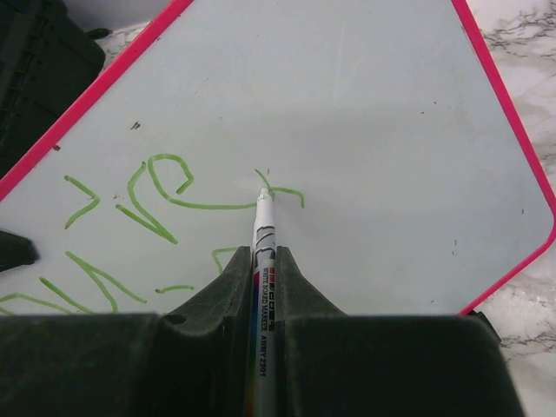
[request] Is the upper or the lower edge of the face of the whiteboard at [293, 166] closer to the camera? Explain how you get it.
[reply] Normal (right, down, forward): x=0.19, y=0.39, z=-0.90
Result: The upper edge.
